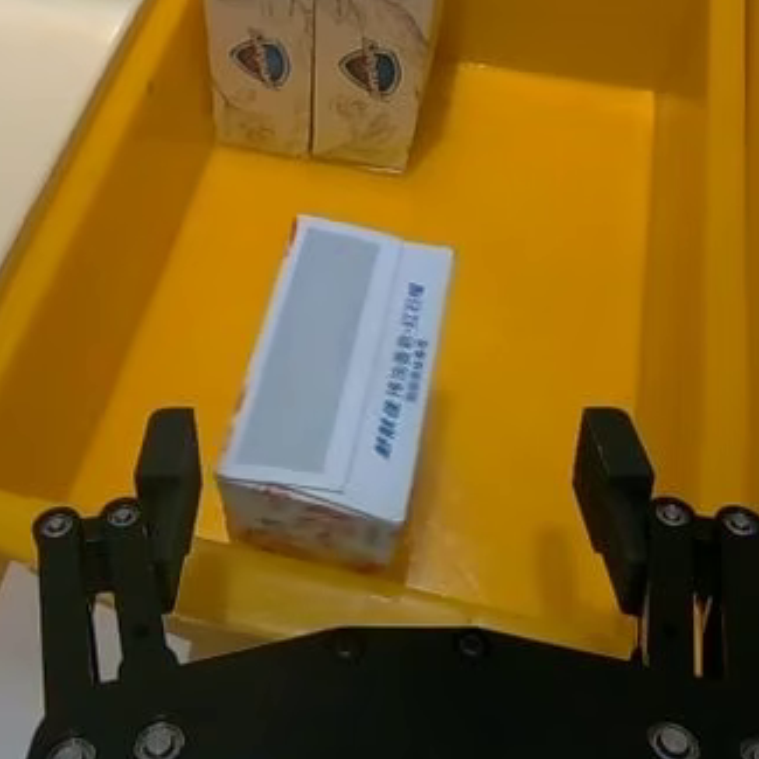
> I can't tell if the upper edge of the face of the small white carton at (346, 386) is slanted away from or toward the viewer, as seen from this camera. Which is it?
away from the viewer
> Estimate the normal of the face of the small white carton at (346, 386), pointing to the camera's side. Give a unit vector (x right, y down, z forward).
x=0.08, y=-0.42, z=-0.90
